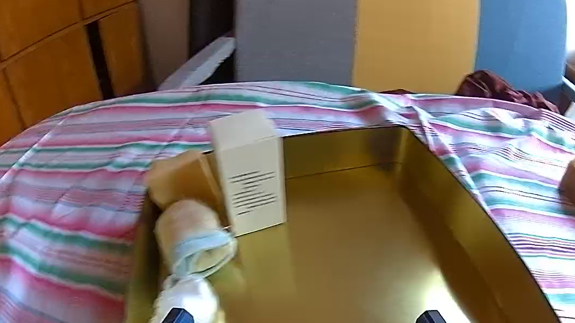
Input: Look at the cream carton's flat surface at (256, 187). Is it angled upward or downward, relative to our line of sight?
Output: Down
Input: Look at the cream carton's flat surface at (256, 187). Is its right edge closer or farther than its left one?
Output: Farther
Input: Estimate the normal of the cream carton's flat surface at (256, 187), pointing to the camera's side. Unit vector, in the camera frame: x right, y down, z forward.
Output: (0.35, 0.48, -0.80)
